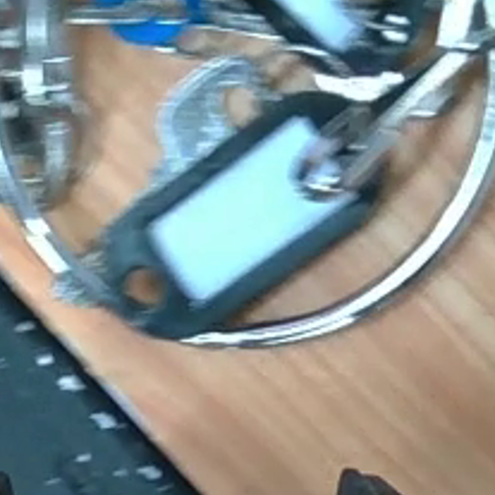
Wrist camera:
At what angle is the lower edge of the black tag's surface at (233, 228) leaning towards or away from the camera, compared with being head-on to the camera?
away by 3 deg
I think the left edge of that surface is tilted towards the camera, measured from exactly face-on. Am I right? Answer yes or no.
no
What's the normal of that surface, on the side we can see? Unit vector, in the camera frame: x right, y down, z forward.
(-0.33, 0.07, -0.94)
